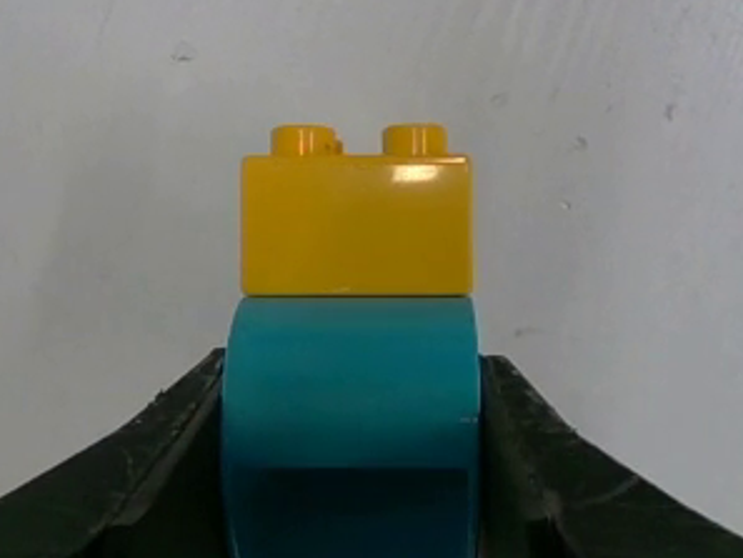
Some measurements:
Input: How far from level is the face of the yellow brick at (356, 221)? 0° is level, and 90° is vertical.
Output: 12 degrees
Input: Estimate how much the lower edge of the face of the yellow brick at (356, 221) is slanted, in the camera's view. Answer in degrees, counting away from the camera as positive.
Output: 1
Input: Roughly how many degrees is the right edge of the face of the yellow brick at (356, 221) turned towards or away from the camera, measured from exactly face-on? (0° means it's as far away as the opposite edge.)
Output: towards by 2 degrees
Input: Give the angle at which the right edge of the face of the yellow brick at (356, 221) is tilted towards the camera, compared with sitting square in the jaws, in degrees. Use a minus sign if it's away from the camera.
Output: 0
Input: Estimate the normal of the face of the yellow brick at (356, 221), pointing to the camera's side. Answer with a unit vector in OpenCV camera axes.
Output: [-0.03, 0.07, -1.00]
